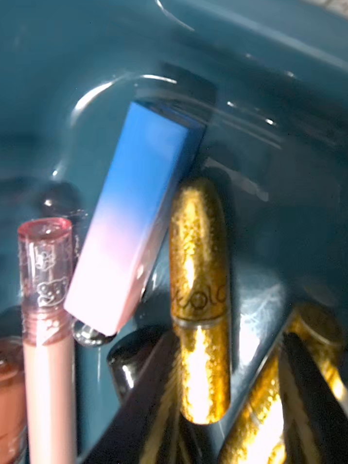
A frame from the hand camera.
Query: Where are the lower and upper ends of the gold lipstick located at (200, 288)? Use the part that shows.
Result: (209, 424) and (193, 179)
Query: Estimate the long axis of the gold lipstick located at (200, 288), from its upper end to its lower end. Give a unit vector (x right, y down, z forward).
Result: x=0.09, y=0.96, z=0.27
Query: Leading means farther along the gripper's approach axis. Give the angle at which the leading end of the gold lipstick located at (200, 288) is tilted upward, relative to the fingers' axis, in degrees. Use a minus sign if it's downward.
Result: 69
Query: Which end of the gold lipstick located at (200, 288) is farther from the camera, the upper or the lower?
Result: the lower end
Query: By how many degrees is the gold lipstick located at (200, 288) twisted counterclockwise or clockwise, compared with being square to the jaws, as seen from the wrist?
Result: counterclockwise by 4 degrees
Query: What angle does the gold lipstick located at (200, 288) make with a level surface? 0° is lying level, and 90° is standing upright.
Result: 1 degree
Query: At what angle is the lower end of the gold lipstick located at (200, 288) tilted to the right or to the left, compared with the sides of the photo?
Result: to the right by 4 degrees
